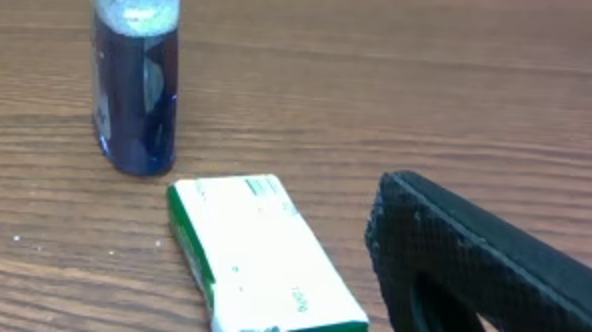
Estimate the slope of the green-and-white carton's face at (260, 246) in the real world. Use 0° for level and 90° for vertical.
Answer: 3 degrees
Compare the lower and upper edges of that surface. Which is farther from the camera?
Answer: upper
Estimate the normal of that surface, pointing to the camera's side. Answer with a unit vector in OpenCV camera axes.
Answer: (0.11, -0.77, -0.62)
